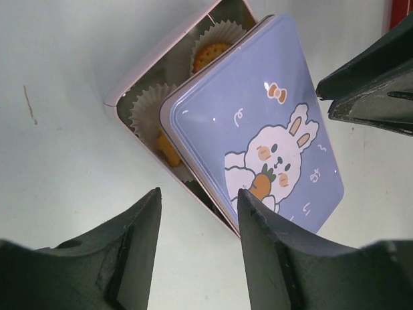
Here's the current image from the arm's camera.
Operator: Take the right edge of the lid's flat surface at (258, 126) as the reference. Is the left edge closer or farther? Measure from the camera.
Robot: closer
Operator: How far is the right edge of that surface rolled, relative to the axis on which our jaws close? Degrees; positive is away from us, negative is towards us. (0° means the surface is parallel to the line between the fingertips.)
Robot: 32
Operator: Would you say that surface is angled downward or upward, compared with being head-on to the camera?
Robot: down
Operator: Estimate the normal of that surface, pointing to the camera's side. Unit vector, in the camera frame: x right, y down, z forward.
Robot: (0.54, 0.19, -0.82)
